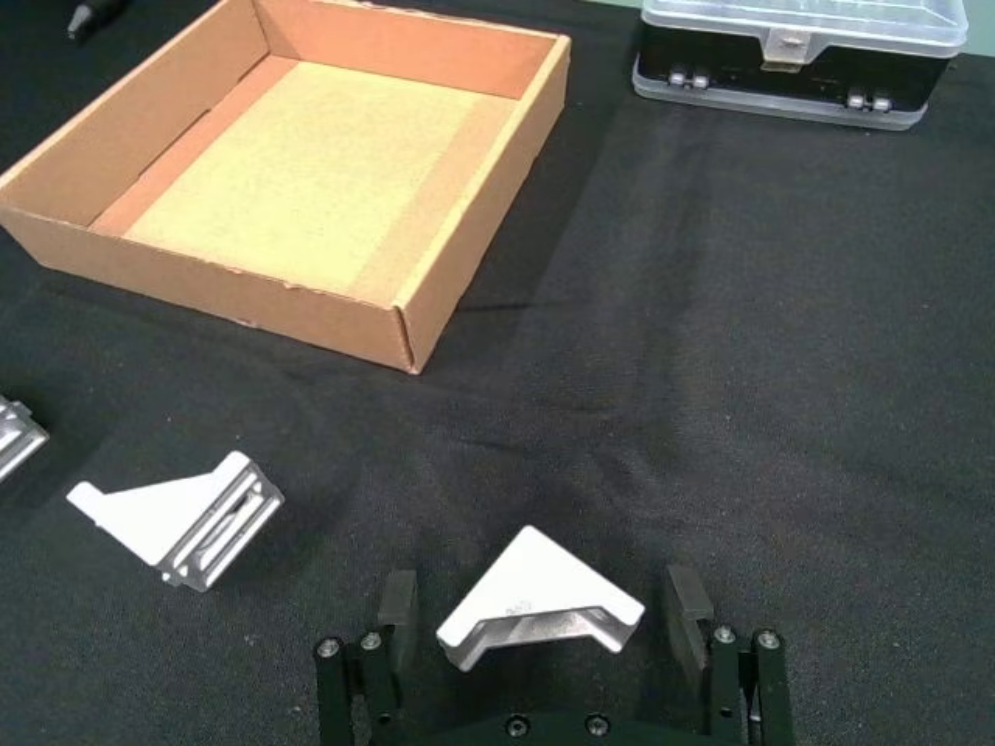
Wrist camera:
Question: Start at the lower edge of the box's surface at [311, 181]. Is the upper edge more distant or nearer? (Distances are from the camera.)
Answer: more distant

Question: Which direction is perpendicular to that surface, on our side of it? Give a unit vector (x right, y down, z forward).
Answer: x=-0.01, y=-0.57, z=-0.82

